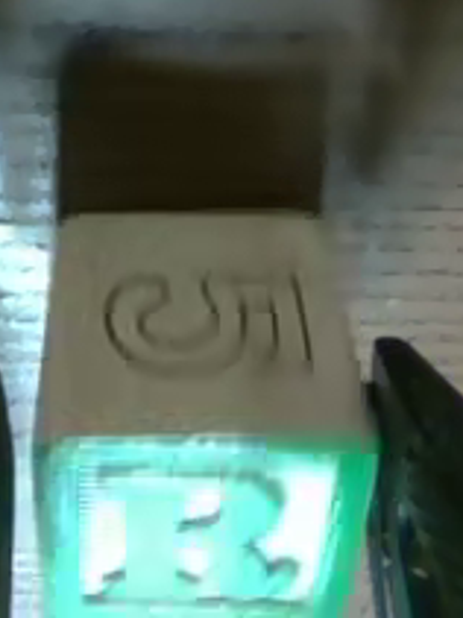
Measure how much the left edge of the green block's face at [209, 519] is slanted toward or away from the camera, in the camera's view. 6 deg toward the camera
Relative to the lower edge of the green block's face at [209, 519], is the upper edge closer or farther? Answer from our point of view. Closer
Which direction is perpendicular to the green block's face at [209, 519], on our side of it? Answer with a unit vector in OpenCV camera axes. [0.10, 0.61, -0.79]
